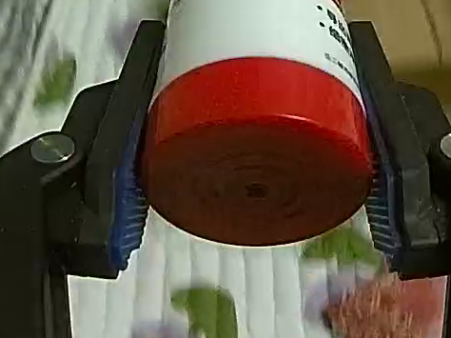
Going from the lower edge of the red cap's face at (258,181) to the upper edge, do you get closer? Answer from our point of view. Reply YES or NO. YES
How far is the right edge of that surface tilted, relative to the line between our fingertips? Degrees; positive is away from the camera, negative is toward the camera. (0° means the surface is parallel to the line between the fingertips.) -2
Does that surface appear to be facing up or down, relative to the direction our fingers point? down
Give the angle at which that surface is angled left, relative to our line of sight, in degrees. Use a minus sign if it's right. 3
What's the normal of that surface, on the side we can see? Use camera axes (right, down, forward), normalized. [-0.07, 0.81, -0.59]
